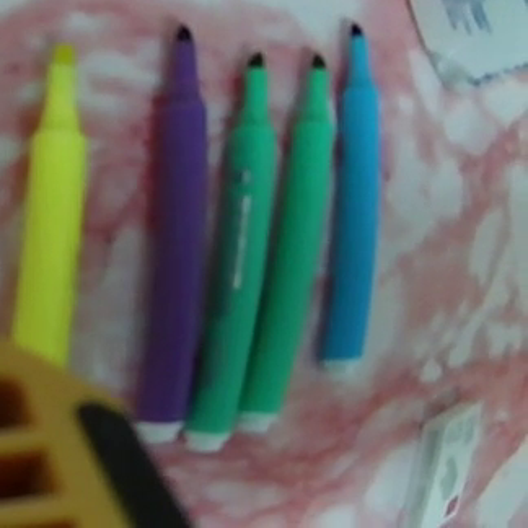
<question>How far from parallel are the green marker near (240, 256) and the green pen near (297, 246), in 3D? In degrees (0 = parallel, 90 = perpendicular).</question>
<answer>6 degrees</answer>
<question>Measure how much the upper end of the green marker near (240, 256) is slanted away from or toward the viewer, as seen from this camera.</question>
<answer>Away from the viewer by 8 degrees</answer>
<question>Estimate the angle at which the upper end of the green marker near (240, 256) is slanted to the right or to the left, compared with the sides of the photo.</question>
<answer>To the right by 7 degrees</answer>
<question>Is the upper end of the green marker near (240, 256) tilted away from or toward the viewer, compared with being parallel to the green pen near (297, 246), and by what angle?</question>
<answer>Toward the viewer by 2 degrees</answer>
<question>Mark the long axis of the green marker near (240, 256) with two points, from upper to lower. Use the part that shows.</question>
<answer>(252, 54) and (202, 450)</answer>
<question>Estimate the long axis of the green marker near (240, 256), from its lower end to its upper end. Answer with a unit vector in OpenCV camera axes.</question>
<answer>[0.06, -0.99, 0.12]</answer>
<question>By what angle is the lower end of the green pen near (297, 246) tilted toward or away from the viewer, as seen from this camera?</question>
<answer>Toward the viewer by 12 degrees</answer>
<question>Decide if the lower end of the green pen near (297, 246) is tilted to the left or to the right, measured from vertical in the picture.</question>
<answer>To the left</answer>
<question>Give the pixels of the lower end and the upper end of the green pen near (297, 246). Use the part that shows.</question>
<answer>(250, 430) and (318, 56)</answer>
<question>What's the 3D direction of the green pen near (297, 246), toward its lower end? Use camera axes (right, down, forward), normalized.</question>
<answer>[-0.15, 0.97, -0.17]</answer>
